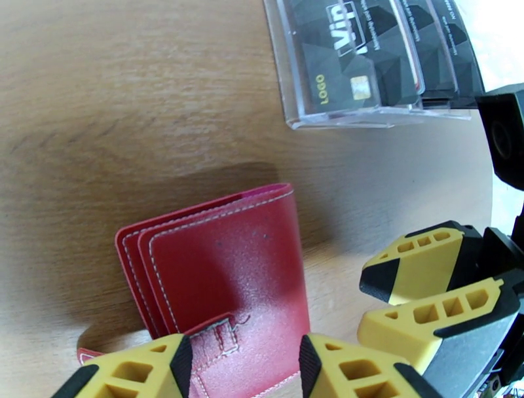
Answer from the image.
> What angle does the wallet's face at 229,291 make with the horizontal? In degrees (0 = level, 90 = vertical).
2 deg
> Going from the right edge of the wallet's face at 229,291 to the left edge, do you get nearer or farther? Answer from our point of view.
Nearer
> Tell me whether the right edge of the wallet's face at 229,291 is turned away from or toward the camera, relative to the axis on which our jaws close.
Away from the camera
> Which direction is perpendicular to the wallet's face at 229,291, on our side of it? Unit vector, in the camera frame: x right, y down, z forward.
[0.51, 0.05, -0.86]
